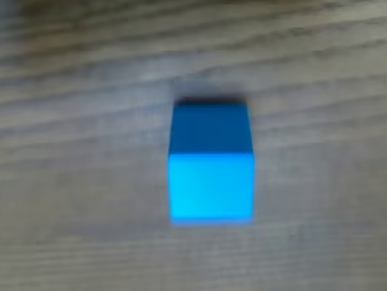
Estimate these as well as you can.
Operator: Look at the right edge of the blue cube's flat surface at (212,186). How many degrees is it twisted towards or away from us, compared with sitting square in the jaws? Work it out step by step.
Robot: Normal (right, down, forward): (-0.02, 0.61, -0.79)
Line between the fingertips: (1.00, 0.03, -0.05)
Result: Away from us by 2°.
